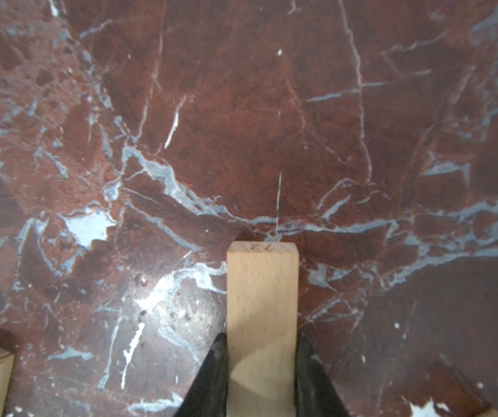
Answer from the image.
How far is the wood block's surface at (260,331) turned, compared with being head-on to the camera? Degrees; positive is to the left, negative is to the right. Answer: 1
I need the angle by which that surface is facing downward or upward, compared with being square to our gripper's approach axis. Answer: Upward by 23°
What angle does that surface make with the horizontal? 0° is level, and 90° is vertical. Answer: 4°
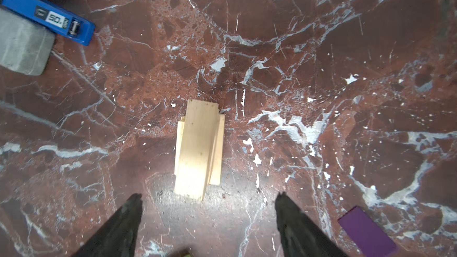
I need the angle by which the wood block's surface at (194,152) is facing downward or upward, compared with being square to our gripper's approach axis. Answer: Upward by 27°
